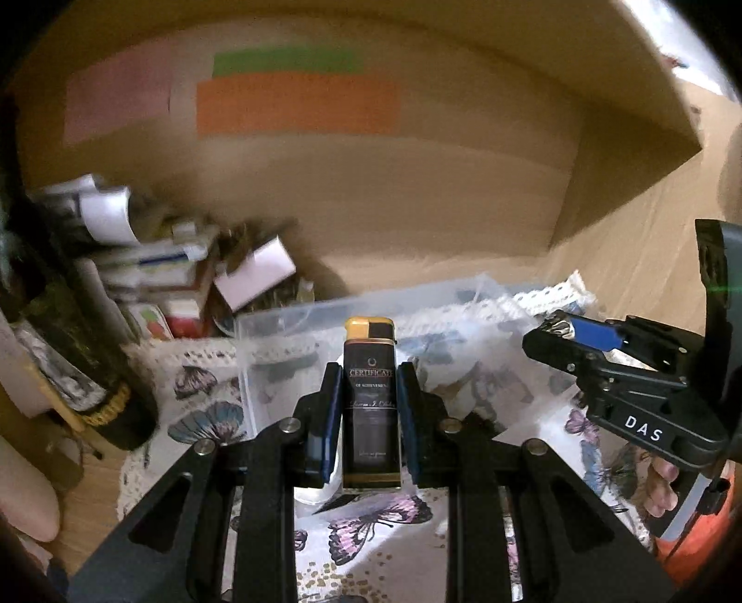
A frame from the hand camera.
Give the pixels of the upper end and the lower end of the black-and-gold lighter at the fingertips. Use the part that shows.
[370, 317] and [368, 489]
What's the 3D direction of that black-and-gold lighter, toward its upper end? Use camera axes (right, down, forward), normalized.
x=0.01, y=-0.83, z=0.56
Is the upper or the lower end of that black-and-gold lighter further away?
the upper end
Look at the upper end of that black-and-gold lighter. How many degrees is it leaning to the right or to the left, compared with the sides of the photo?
1 degree to the right
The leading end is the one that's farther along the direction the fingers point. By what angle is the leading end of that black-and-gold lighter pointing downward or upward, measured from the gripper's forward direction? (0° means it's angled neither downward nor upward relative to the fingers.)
40 degrees upward
